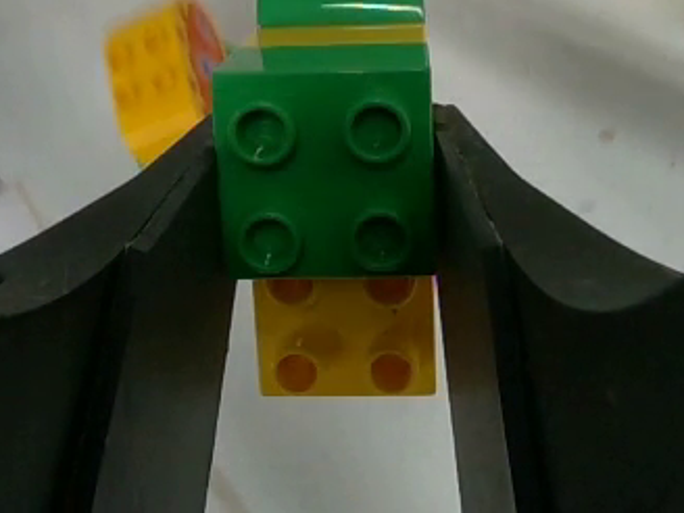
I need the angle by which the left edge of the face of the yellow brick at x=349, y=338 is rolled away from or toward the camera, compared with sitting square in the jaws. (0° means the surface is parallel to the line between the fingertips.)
2 degrees away from the camera.

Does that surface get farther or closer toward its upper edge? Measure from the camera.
Closer.

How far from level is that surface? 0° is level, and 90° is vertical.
34 degrees.

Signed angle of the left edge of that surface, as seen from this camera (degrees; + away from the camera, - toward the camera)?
3

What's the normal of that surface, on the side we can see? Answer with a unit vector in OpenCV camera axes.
x=-0.06, y=0.46, z=-0.89

